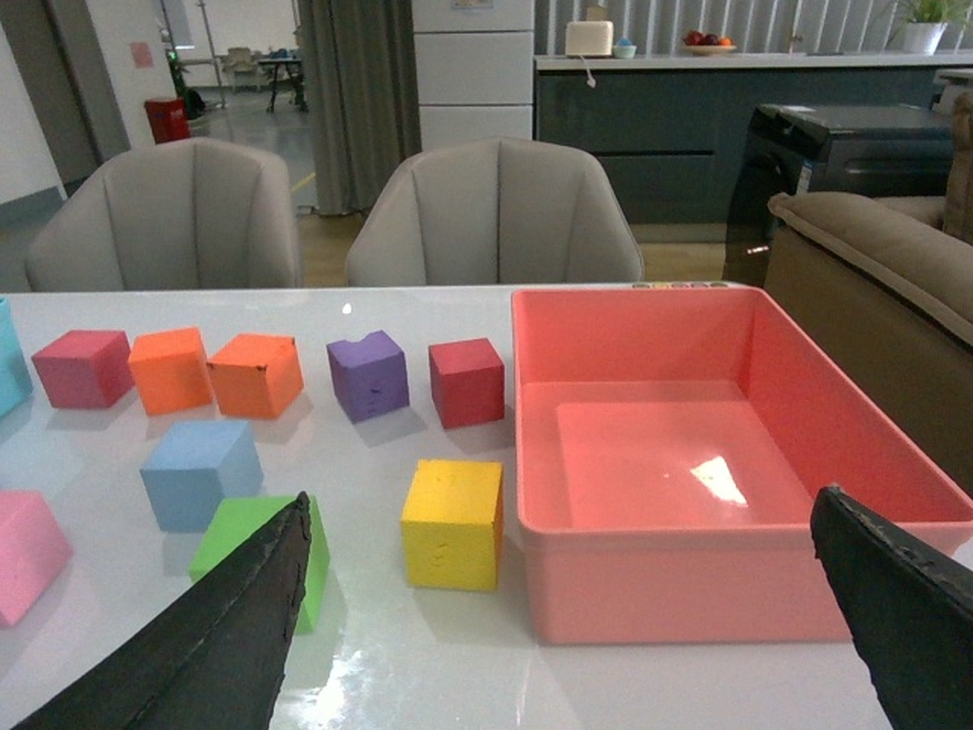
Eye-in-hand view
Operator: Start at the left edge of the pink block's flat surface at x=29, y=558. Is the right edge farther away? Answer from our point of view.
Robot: yes
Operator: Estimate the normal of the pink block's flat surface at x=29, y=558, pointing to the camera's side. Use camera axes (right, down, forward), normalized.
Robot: x=1.00, y=-0.01, z=0.00
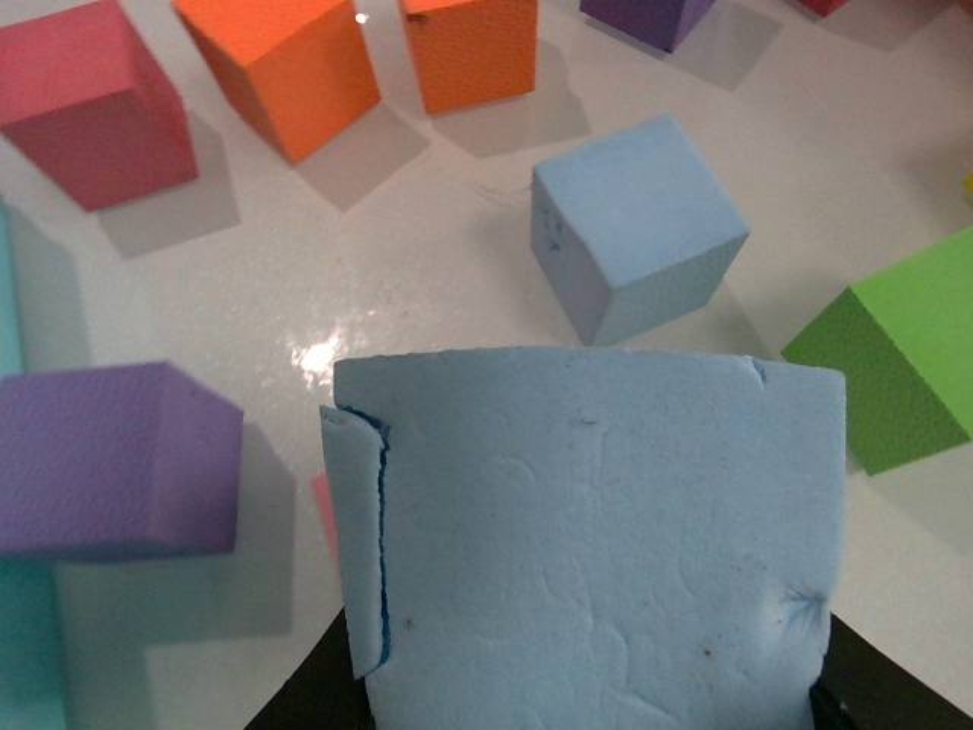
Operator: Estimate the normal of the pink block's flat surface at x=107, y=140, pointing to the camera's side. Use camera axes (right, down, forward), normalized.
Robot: x=0.37, y=0.88, z=-0.31
